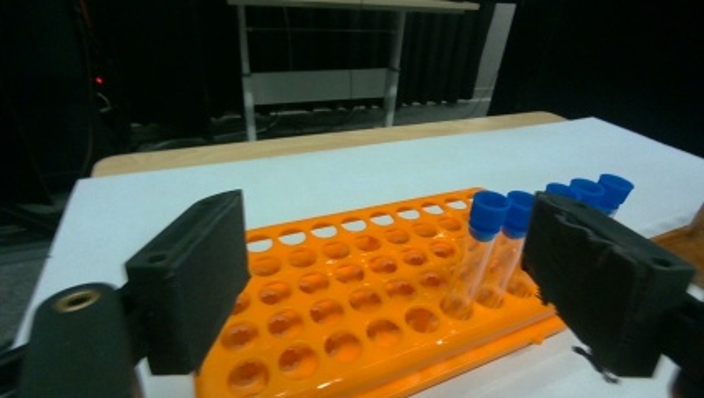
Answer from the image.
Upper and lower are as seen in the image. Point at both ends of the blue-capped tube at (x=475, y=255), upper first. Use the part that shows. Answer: (x=495, y=192) and (x=454, y=318)
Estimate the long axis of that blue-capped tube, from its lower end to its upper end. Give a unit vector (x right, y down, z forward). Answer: (0.02, -0.79, -0.61)
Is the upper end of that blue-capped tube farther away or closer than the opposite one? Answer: Closer.
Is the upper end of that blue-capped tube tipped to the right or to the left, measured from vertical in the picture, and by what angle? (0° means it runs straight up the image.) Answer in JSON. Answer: {"direction": "right", "degrees": 18}
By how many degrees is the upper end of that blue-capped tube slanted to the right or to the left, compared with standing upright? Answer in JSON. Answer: {"direction": "none", "degrees": 0}
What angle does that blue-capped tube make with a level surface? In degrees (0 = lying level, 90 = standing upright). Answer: 84 degrees.
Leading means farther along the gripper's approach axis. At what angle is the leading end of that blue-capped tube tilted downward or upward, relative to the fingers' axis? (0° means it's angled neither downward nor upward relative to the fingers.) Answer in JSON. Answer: {"direction": "down", "degrees": 71}
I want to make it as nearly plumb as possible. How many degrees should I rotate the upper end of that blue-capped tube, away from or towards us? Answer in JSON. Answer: {"turn": "away", "degrees": 6}
